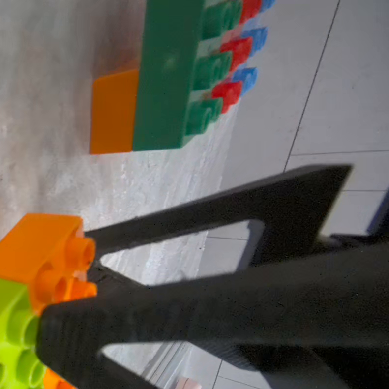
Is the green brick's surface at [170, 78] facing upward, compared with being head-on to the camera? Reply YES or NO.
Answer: NO
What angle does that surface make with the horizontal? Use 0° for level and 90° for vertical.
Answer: 86 degrees
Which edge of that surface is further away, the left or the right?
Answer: Left
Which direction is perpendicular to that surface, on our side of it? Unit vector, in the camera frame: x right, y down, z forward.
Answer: (-0.16, 0.37, -0.92)
